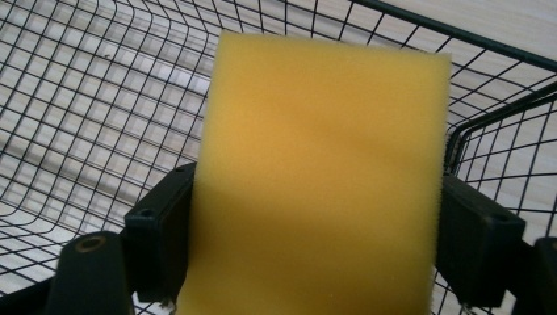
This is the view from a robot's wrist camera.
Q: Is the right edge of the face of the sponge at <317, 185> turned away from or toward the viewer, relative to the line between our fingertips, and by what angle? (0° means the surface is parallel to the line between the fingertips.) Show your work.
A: Normal (right, down, forward): x=-0.05, y=-0.06, z=-1.00
Line between the fingertips: x=1.00, y=0.01, z=0.01
Result: toward by 4 degrees
